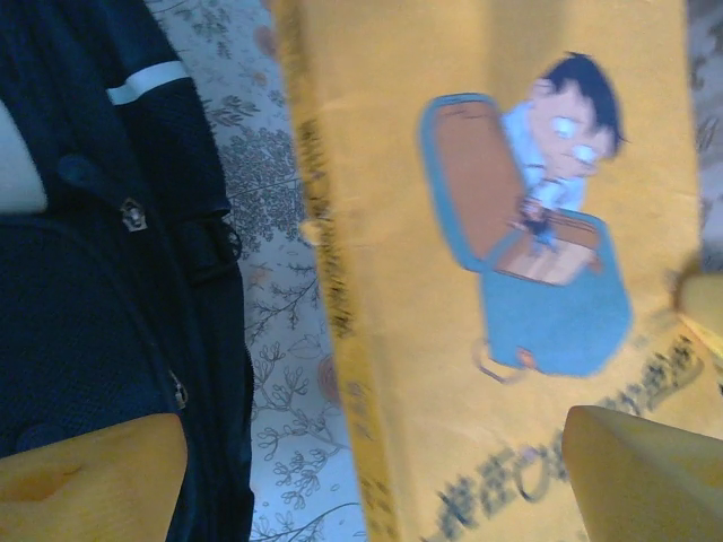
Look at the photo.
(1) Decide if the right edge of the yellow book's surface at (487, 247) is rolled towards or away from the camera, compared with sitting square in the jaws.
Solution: Away from the camera
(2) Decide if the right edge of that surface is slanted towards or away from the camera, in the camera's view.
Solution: Away from the camera
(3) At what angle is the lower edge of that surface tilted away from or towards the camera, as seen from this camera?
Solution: Towards the camera by 7°
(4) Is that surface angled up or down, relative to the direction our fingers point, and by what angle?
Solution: Up by 29°
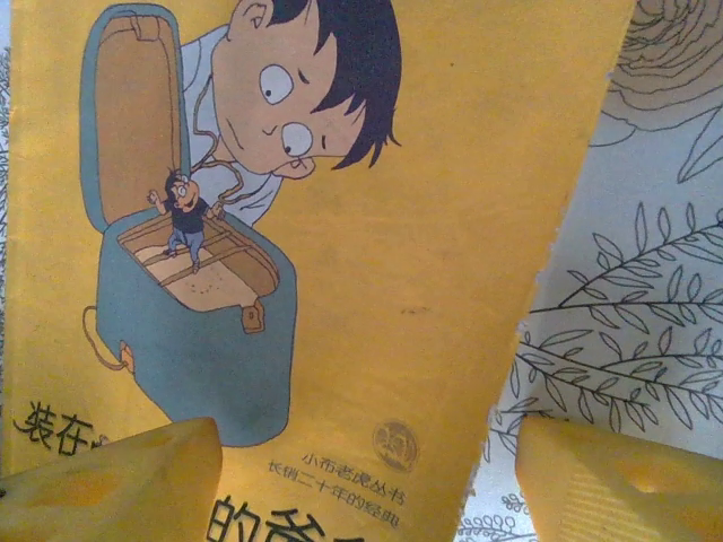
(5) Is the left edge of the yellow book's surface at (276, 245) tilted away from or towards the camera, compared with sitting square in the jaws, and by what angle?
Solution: Away from the camera by 24°
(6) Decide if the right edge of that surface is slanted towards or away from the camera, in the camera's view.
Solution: Towards the camera
